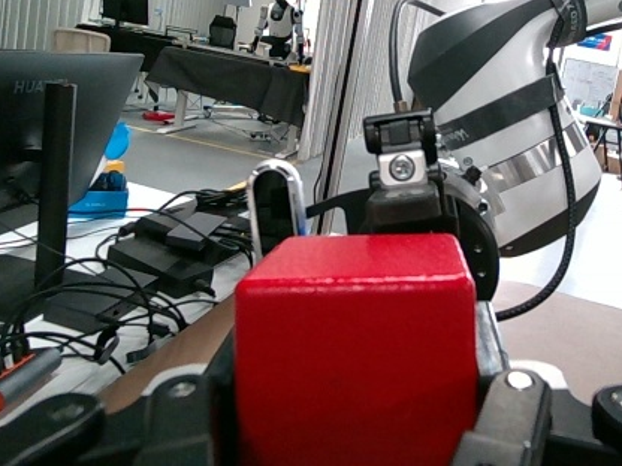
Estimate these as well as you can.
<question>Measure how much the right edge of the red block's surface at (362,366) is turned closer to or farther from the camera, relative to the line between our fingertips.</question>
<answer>1 degree farther from the camera</answer>
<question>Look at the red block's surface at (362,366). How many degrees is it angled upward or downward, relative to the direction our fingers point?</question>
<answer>11 degrees upward</answer>
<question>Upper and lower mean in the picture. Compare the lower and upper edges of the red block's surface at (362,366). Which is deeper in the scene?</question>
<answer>the lower edge</answer>
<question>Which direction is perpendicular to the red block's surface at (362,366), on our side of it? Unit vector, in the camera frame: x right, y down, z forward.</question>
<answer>(-0.15, 0.09, -0.98)</answer>
